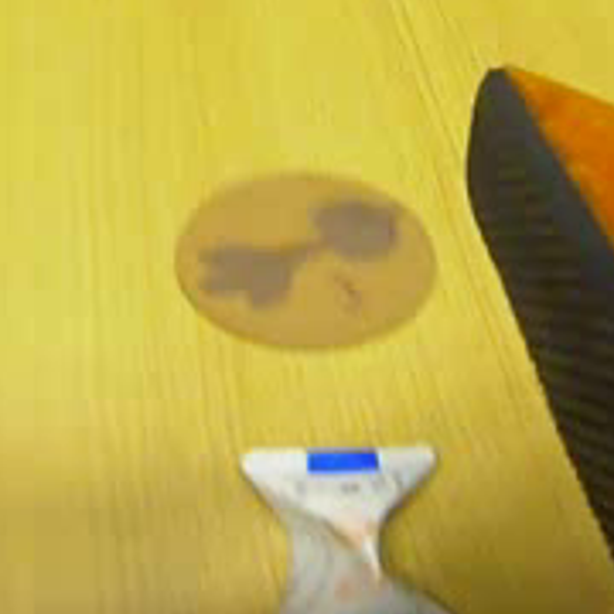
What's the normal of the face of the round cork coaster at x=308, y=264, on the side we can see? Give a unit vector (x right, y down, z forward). [0.11, -0.52, -0.85]
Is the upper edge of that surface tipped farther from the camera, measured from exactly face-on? yep
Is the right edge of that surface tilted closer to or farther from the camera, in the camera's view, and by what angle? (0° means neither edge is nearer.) farther from the camera by 8°
